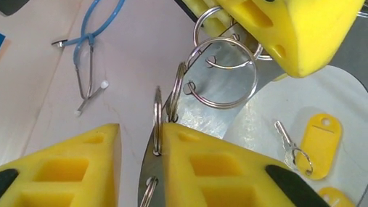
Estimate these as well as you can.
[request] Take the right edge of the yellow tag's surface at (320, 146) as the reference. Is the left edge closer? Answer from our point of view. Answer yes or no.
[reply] No.
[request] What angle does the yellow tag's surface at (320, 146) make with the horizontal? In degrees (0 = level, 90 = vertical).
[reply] 3 deg.
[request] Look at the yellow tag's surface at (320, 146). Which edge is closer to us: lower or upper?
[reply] The lower edge.
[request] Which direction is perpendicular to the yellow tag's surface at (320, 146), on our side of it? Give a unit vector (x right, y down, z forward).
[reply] (-0.60, -0.38, -0.70)
